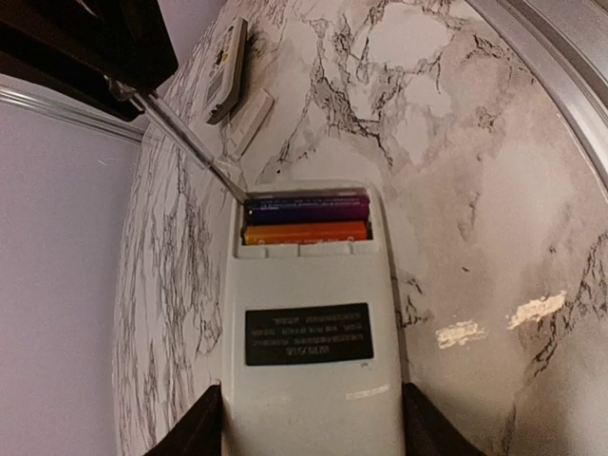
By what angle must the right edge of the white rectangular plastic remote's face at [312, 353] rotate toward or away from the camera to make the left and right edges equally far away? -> turn it 1 deg away from the camera
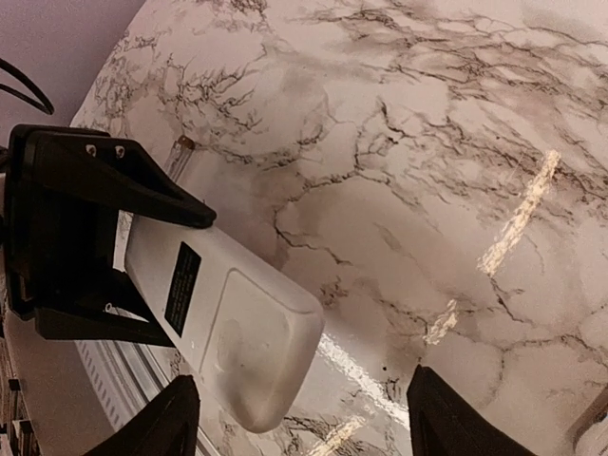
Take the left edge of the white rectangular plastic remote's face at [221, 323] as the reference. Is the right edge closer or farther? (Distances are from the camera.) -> closer
